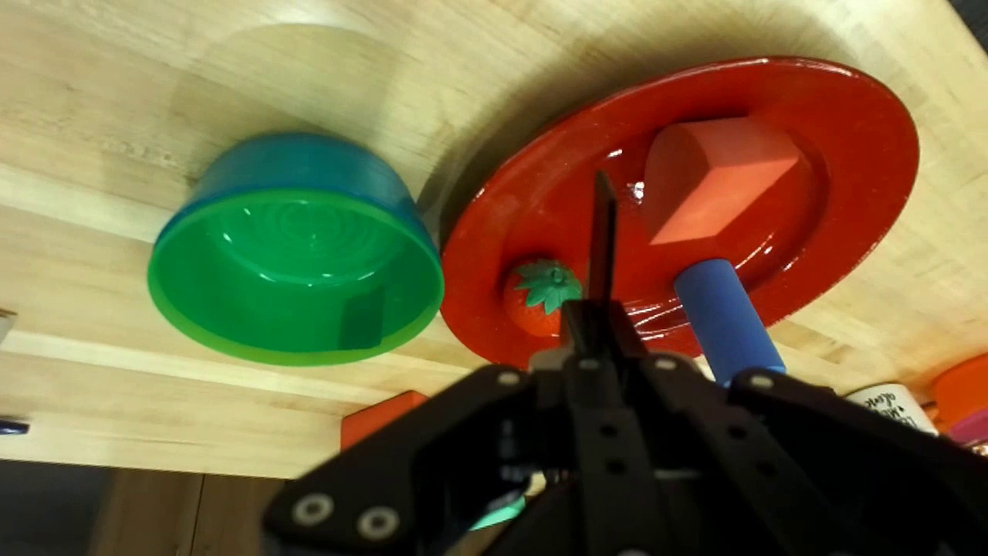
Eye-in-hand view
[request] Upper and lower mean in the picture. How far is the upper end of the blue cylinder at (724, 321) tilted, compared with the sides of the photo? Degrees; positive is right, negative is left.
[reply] -24
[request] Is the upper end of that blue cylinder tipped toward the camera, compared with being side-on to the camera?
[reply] No.
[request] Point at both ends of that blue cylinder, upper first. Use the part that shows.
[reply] (698, 263) and (752, 383)
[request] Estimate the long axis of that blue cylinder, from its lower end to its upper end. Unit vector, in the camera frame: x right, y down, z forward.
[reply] [-0.15, -0.81, 0.56]
